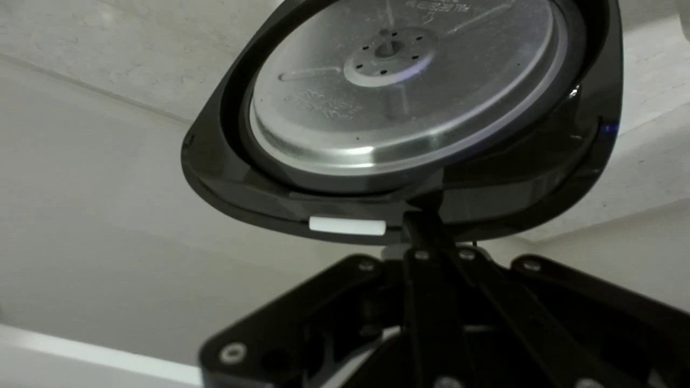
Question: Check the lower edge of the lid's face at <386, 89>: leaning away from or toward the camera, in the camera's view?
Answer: toward the camera

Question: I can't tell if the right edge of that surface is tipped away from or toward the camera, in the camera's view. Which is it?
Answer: toward the camera

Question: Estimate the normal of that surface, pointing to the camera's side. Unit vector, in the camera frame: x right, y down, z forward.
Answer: x=-0.32, y=-0.62, z=-0.72

